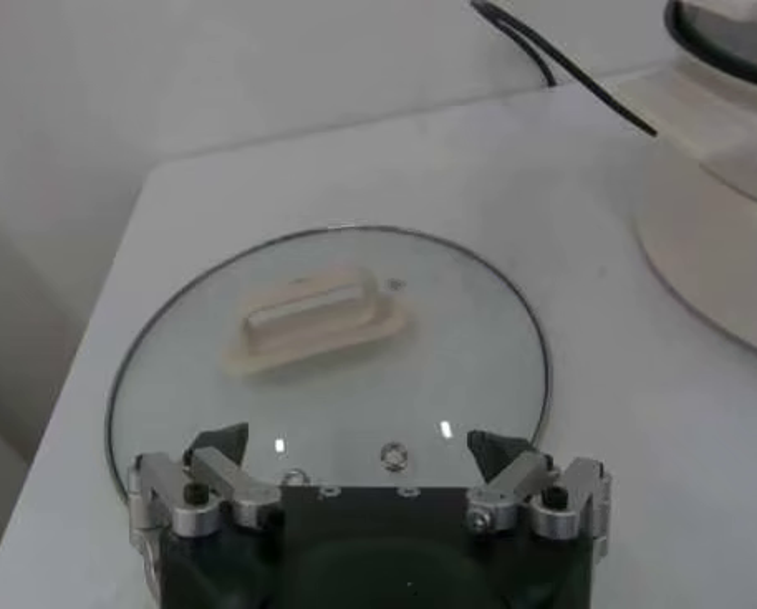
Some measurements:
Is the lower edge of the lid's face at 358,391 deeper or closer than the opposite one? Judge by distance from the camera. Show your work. Normal (right, down, forward): (-0.10, -0.72, -0.69)
Result: closer
